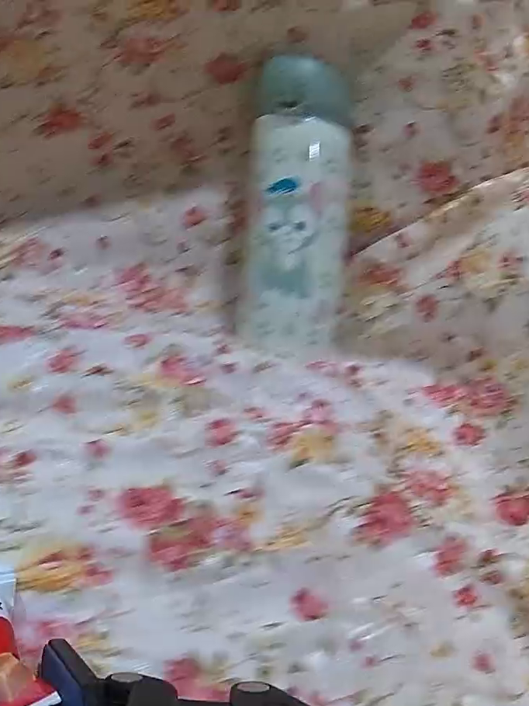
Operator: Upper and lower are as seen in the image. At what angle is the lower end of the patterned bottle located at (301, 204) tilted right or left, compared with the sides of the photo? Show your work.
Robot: Ends: lower (283, 353); upper (304, 55)
Result: Left by 4°.
